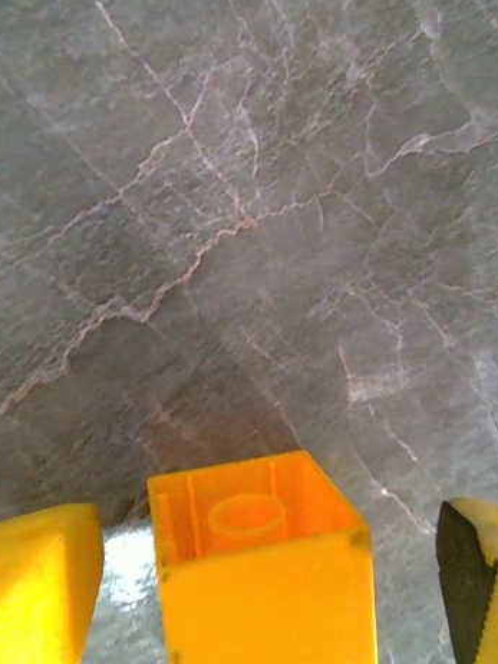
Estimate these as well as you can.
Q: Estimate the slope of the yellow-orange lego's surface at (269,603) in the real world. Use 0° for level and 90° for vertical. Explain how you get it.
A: Normal (right, down, forward): x=0.16, y=0.13, z=-0.98
Up: x=0.21, y=0.16, z=-0.96
Result: 3°
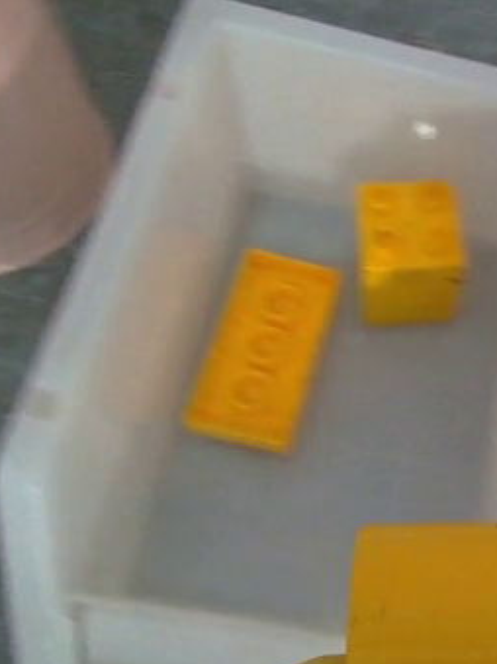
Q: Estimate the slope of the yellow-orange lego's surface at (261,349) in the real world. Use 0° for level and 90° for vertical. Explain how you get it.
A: Normal (right, down, forward): x=-0.09, y=-0.41, z=-0.91
Up: x=-0.11, y=-0.44, z=-0.89
Result: 3°
